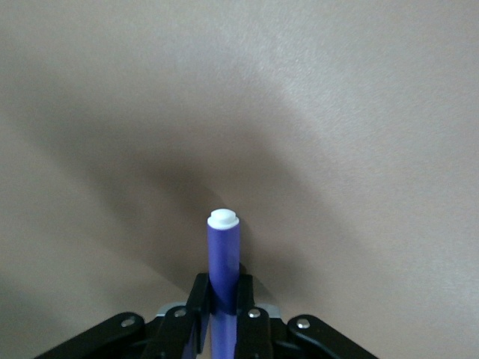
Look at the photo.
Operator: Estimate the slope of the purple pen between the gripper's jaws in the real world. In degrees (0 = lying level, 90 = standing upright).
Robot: 1 degree
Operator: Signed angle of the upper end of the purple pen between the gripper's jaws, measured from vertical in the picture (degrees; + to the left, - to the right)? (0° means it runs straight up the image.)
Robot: 0
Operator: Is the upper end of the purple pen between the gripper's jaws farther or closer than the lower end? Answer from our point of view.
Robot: Closer
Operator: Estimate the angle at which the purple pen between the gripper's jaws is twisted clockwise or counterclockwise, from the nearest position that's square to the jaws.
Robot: 2 degrees CW
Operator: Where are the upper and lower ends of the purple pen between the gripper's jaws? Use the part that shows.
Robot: x=223, y=209 and x=224, y=358
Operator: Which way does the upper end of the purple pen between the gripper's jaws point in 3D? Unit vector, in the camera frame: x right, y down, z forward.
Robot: x=0.01, y=-0.97, z=-0.24
